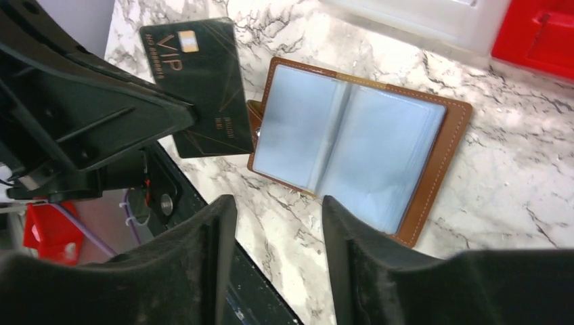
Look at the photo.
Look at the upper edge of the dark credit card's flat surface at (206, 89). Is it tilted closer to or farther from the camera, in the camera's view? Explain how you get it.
Normal (right, down, forward): (-0.04, 0.49, -0.87)
Result: closer
